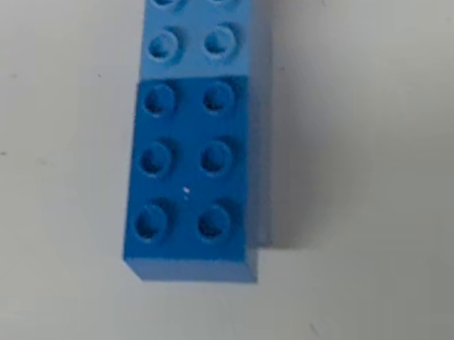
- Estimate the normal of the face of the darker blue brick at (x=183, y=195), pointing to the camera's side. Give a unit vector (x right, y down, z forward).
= [-0.16, -0.17, -0.97]
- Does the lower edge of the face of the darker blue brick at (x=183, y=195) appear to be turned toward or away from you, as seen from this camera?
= toward
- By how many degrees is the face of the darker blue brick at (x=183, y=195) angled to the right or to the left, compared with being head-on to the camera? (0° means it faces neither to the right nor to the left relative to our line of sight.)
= 12 degrees left
